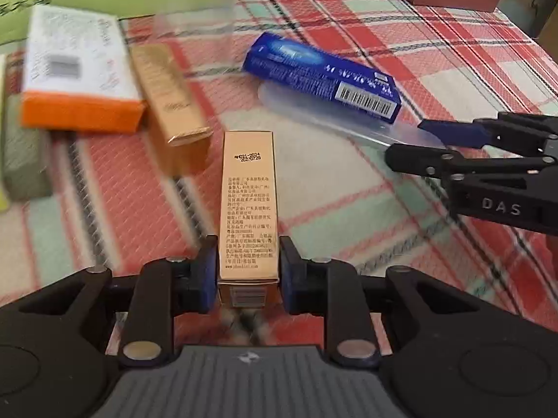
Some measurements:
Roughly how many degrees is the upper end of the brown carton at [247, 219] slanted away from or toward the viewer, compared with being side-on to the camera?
away from the viewer by 34°
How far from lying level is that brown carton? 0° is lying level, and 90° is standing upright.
3°
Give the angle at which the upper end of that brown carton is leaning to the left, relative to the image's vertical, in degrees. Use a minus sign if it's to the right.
-1
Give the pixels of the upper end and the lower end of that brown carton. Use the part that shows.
[248, 131] and [245, 307]
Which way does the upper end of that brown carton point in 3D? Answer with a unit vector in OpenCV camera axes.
[-0.04, -0.83, 0.56]
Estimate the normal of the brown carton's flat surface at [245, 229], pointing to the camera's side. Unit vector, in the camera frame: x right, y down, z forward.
[0.05, -0.57, -0.82]
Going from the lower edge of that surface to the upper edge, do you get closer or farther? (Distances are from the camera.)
farther
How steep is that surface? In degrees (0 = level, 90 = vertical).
13°
